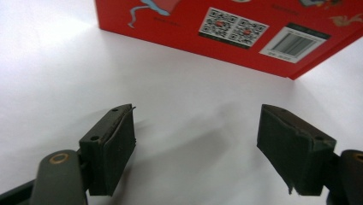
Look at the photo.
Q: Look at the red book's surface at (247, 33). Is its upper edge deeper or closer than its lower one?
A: Closer
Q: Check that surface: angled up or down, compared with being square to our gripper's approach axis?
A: Down
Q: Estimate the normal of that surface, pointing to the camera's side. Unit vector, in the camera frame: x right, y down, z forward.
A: [-0.08, 0.88, -0.47]
